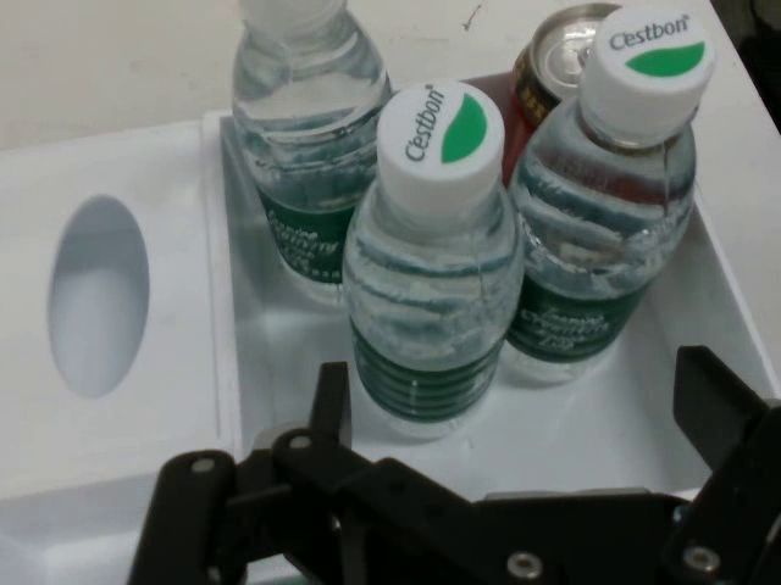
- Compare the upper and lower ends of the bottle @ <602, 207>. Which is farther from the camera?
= lower
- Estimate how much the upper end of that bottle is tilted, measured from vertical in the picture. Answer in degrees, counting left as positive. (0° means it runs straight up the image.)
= -16
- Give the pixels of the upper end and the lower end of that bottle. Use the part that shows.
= <658, 7> and <553, 387>
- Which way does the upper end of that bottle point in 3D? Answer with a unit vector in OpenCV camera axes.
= (-0.04, -0.60, -0.80)
